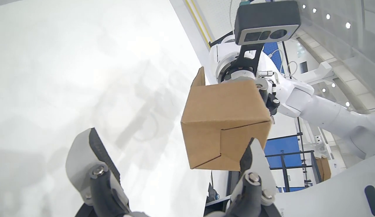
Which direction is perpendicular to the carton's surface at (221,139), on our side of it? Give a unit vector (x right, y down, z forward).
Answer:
x=-0.19, y=0.53, z=-0.83
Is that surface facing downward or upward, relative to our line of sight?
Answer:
Downward
